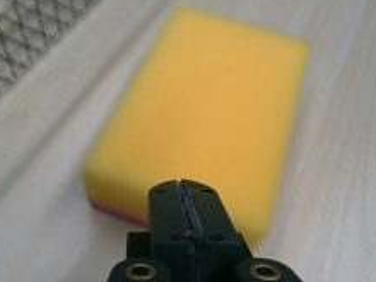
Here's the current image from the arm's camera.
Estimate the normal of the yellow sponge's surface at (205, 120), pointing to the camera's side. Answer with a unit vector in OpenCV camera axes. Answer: [0.14, -0.58, -0.80]
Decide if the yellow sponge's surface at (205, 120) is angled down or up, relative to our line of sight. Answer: Up
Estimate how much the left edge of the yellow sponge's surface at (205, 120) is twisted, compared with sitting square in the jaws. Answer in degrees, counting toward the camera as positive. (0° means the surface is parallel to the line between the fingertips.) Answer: 3
